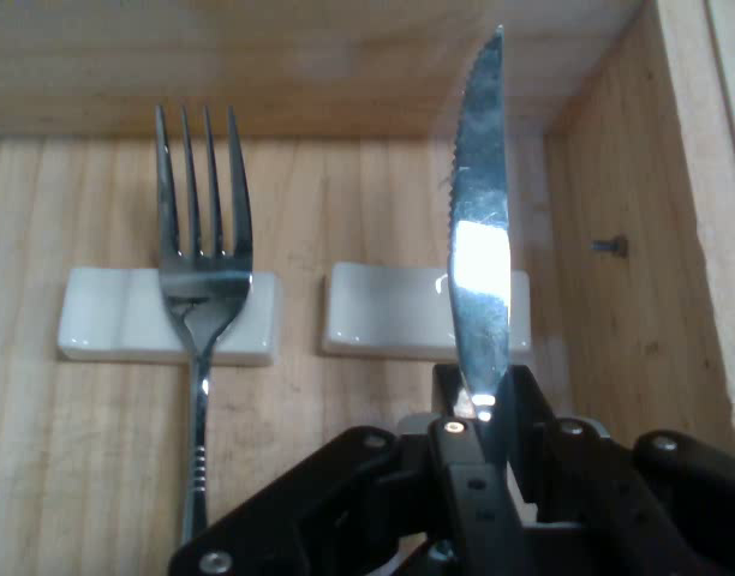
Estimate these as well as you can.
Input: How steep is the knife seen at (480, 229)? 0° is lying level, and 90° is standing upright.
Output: 9°
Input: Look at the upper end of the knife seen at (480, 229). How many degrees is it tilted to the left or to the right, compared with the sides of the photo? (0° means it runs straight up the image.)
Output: 1° left
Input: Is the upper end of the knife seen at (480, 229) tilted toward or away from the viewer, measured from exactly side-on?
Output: Away
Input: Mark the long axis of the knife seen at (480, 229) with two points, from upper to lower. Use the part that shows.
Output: (478, 28) and (482, 421)
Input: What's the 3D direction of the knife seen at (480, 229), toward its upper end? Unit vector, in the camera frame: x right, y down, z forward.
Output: (0.02, -0.98, 0.19)
